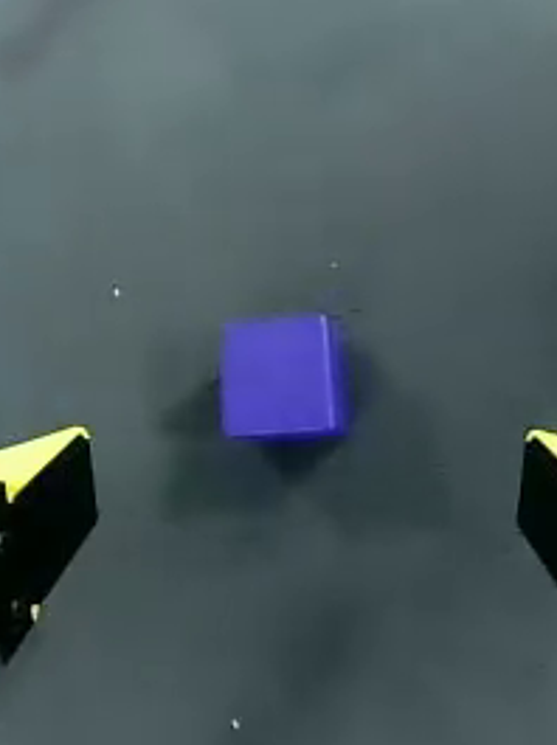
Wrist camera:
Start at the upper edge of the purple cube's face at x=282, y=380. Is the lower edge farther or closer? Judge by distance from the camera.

Closer

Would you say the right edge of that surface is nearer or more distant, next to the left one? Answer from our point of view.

Nearer

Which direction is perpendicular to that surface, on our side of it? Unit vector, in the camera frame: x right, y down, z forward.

(-0.24, -0.18, -0.95)

